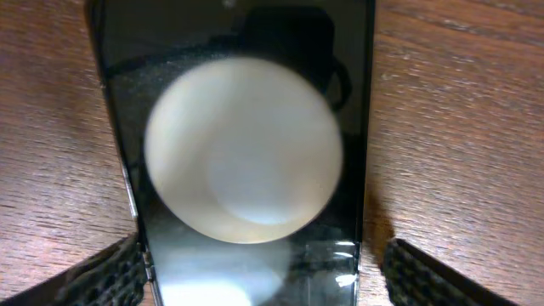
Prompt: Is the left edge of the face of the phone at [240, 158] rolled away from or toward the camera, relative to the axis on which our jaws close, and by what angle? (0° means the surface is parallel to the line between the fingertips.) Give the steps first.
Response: Normal (right, down, forward): x=0.01, y=0.30, z=-0.95
Line between the fingertips: x=1.00, y=0.01, z=0.00
Result: 1 degree toward

